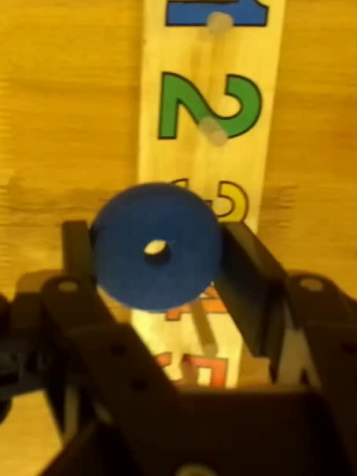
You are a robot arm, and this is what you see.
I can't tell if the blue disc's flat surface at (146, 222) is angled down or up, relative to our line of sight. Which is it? down
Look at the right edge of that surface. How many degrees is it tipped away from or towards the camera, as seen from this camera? away from the camera by 7 degrees
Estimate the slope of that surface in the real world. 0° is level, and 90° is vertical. 15 degrees
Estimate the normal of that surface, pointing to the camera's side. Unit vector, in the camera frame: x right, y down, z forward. [0.18, 0.21, -0.96]
